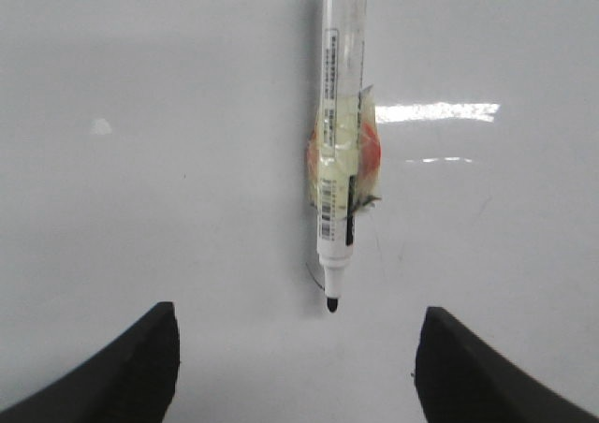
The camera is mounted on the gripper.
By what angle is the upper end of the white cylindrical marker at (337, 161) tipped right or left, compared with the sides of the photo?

3° right

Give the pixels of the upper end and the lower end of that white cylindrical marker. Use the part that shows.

(345, 0) and (331, 311)

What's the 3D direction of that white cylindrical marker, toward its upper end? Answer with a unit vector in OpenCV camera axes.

x=0.03, y=-0.97, z=-0.22

